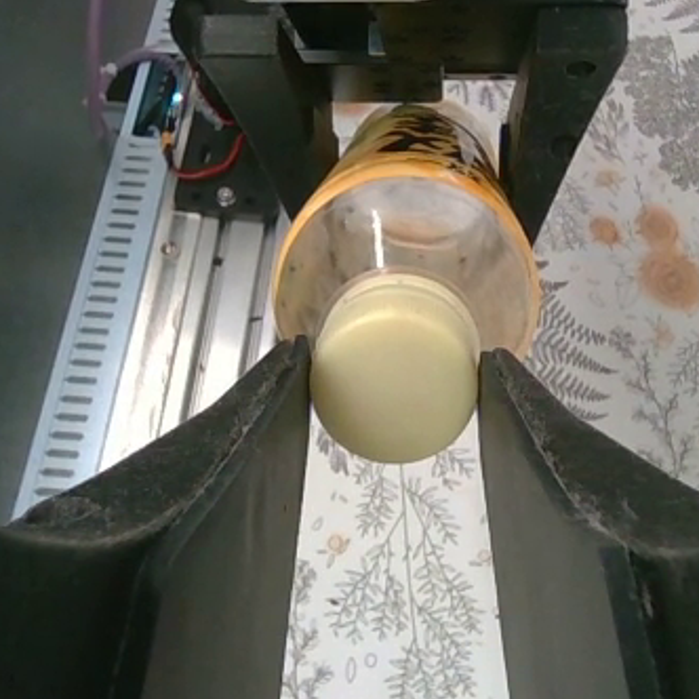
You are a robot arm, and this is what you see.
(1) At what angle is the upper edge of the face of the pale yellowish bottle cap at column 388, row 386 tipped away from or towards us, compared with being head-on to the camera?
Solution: 29° towards.
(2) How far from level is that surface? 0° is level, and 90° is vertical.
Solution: 50°.
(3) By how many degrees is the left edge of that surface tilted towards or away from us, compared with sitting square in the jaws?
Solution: 0°.
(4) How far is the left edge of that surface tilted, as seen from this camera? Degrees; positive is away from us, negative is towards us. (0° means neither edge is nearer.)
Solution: 1
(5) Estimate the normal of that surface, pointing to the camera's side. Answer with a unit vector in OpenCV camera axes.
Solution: x=-0.06, y=0.45, z=-0.89
